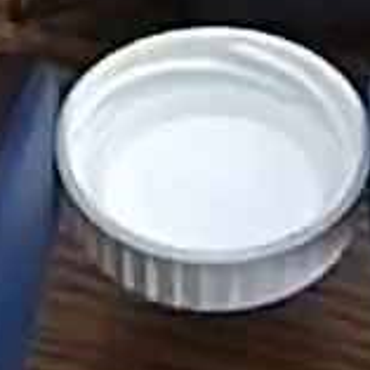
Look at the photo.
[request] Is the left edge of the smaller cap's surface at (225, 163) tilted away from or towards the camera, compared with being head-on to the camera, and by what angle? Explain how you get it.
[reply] Normal (right, down, forward): (0.02, -0.56, -0.83)
Result: towards the camera by 2°
